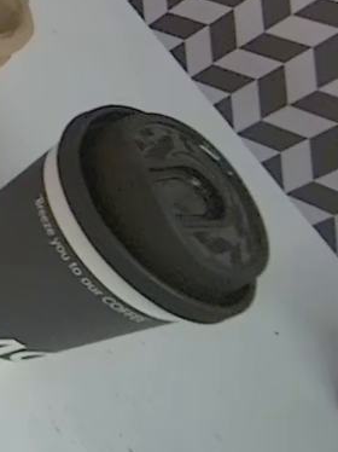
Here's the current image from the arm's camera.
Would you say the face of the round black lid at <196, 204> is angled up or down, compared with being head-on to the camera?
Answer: Up
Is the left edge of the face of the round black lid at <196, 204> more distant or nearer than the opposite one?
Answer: Nearer
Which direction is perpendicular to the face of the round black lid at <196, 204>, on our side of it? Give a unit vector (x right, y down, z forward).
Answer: (0.70, -0.44, -0.56)
